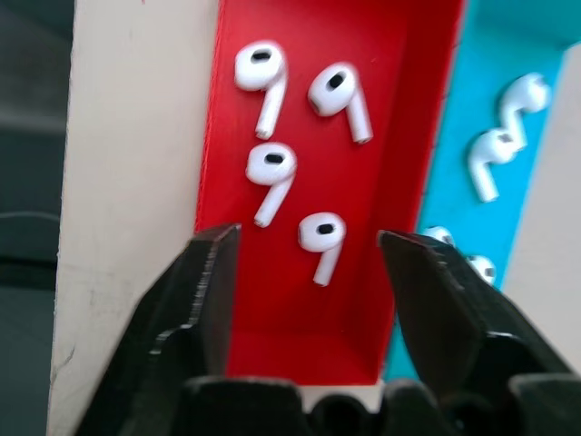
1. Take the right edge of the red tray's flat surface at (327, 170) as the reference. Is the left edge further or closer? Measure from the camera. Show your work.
Normal (right, down, forward): x=0.20, y=0.21, z=-0.96
Result: Closer.
